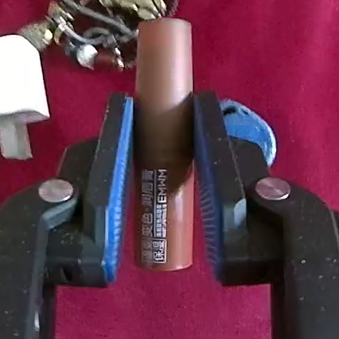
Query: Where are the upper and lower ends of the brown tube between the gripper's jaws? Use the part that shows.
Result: (166, 18) and (166, 270)
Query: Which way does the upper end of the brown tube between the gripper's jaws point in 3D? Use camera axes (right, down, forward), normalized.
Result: x=0.00, y=-0.99, z=-0.12
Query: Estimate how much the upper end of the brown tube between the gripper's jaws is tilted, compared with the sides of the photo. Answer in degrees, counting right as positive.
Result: 0
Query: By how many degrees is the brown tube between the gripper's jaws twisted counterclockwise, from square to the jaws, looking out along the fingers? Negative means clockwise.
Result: 0
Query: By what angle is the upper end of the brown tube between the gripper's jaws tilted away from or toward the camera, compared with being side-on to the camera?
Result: toward the camera by 4 deg
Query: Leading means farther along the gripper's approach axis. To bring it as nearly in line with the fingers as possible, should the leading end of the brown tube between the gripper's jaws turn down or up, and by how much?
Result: turn it down by 59 deg
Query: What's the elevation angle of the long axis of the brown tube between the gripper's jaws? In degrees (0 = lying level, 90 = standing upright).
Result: 6 deg
